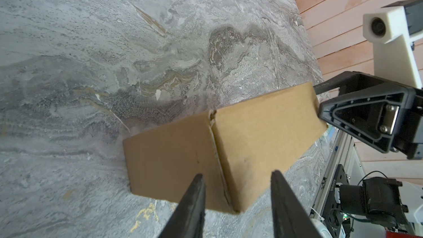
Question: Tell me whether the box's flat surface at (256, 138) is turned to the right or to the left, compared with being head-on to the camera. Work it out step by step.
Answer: Normal (right, down, forward): (0.64, -0.18, -0.74)
Result: To the right.

